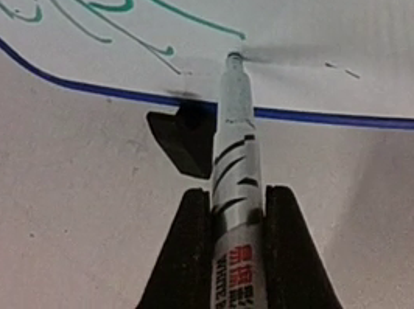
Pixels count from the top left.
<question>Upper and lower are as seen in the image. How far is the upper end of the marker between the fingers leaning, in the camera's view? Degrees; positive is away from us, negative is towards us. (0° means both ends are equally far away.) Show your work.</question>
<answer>Ends: upper x=236, y=53; lower x=238, y=308
Axis, lower to upper (right, down, forward): [0.05, -0.61, 0.79]
Result: 53</answer>
